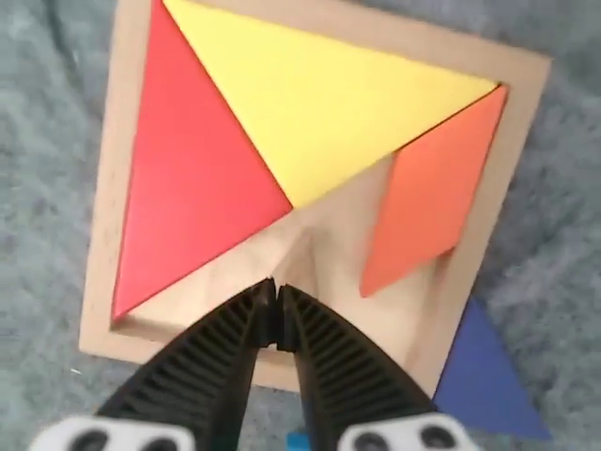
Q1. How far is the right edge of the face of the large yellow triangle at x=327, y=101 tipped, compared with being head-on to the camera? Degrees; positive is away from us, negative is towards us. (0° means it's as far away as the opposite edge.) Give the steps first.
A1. Normal (right, down, forward): [0.05, 0.28, -0.96]
Result: 6

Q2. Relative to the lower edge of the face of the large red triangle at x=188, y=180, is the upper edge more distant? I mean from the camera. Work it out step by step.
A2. Normal (right, down, forward): [0.01, 0.26, -0.97]
Result: No

